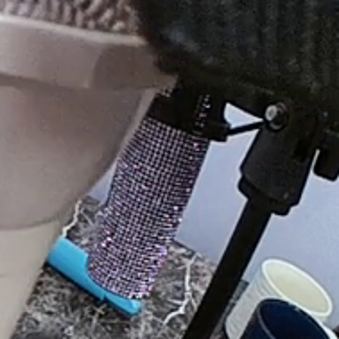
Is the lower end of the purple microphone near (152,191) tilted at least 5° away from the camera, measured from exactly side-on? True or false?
True

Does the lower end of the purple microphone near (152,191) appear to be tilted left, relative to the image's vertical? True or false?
True

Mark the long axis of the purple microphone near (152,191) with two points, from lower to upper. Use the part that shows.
(110,291) and (189,89)

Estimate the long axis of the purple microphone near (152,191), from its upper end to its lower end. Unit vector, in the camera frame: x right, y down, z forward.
x=-0.38, y=0.88, z=0.30

